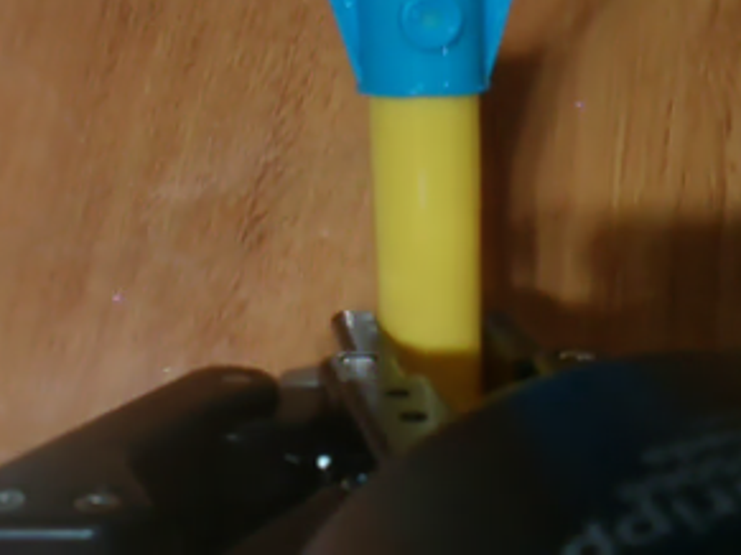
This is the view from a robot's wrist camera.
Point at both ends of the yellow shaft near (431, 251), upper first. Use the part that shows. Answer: (421, 97) and (442, 411)
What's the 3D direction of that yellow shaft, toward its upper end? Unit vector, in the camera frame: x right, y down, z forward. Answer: x=-0.06, y=-0.96, z=-0.29
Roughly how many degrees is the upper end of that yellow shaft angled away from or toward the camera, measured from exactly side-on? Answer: 16 degrees toward
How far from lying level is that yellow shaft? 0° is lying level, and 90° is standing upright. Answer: 23 degrees
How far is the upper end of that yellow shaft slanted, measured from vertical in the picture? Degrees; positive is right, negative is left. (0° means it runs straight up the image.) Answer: -4
